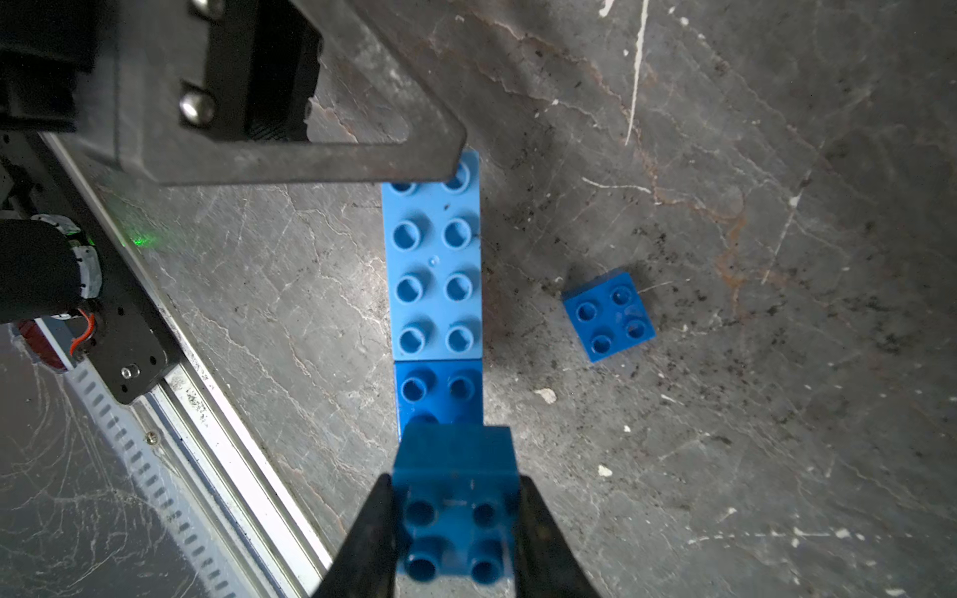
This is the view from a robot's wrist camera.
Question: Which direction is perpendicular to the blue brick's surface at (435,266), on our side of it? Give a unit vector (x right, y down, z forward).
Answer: (0.02, 0.17, -0.99)

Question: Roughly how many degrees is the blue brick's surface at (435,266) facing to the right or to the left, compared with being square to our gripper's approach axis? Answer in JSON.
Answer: {"direction": "left", "degrees": 1}

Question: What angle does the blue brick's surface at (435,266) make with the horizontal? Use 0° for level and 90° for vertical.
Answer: 11 degrees

